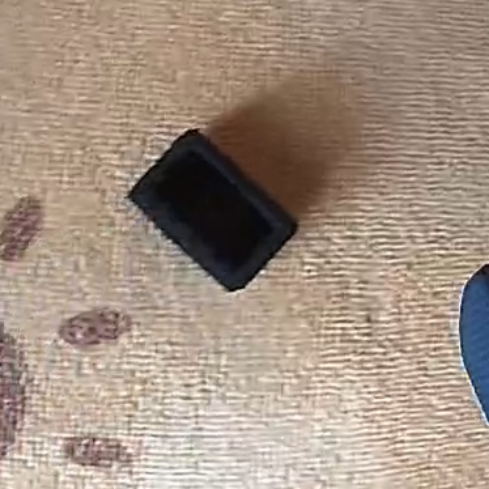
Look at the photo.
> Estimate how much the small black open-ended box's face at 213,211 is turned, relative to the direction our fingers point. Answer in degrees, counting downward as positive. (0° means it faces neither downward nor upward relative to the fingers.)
-16
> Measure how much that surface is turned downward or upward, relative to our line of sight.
10° downward.
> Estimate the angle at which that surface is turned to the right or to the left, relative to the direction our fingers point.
3° to the left.
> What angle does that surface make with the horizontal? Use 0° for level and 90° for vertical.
15°.
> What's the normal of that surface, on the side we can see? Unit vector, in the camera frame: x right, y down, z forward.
[-0.01, 0.21, -0.98]
